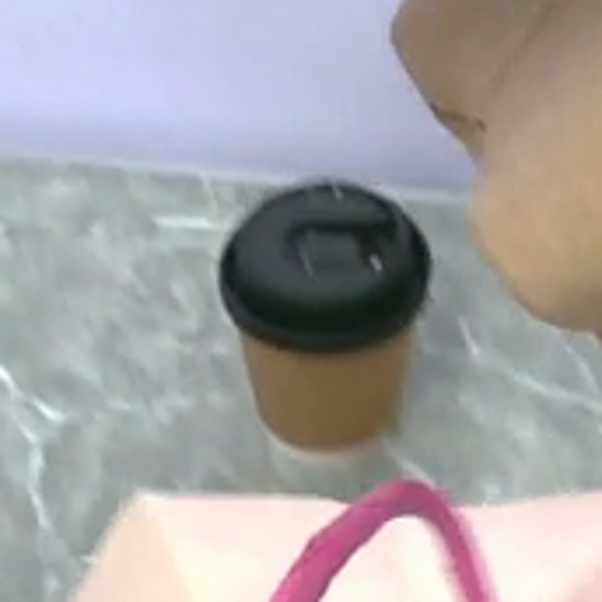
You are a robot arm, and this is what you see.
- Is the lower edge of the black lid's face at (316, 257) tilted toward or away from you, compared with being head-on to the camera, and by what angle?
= Toward me by 44 degrees
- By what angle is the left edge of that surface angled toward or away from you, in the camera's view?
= Away from me by 4 degrees
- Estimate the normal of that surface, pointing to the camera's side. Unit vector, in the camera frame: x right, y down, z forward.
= [-0.06, -0.67, -0.74]
